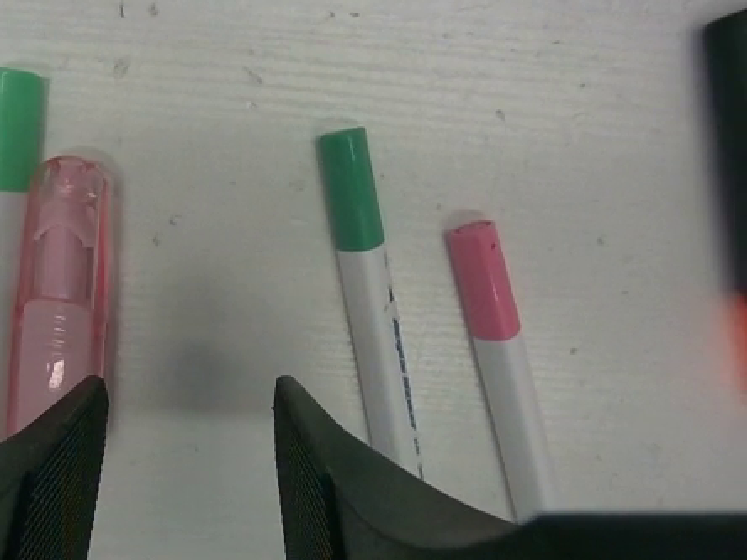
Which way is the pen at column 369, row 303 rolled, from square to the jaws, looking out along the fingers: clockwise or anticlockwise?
anticlockwise
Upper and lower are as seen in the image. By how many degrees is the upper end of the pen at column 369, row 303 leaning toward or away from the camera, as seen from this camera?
15° toward
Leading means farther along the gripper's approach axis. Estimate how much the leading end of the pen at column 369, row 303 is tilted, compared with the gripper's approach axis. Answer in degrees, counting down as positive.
-54
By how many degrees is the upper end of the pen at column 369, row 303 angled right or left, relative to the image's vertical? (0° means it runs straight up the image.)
10° left
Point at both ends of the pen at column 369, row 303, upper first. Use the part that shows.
column 338, row 131 and column 401, row 477
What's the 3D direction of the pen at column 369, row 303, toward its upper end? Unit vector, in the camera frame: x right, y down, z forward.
(-0.17, -0.96, -0.21)
